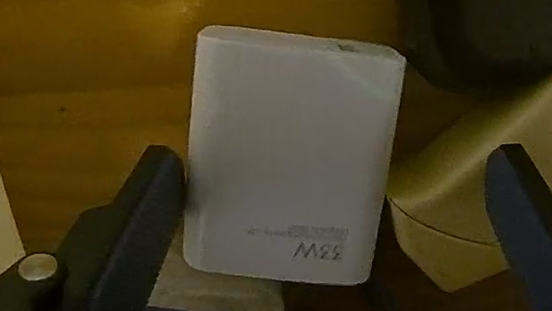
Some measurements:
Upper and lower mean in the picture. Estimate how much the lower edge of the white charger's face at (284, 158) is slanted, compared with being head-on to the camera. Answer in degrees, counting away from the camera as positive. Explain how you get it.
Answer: Normal (right, down, forward): x=-0.01, y=0.34, z=-0.94
Result: 20
